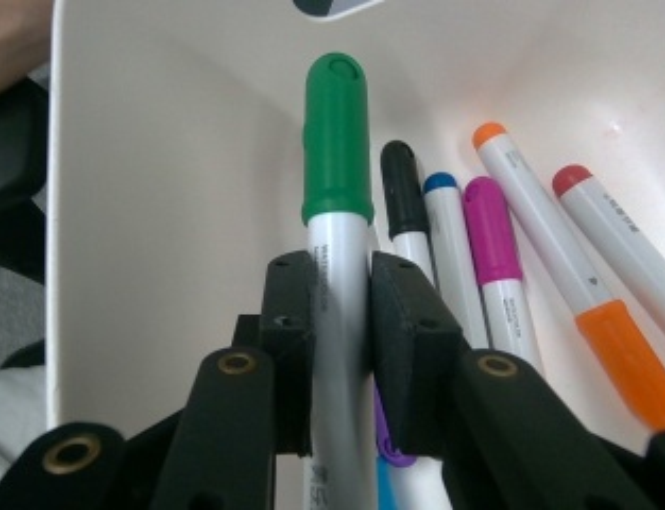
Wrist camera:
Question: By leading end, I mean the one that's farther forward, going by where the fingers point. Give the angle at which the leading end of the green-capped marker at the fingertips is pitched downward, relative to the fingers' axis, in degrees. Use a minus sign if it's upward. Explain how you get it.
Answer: Ends: upper (337, 53); lower (338, 224)
Axis, lower to upper (right, down, forward): x=0.00, y=-0.95, z=0.32
Fingers: x=-0.09, y=-0.31, z=0.95
Result: -54

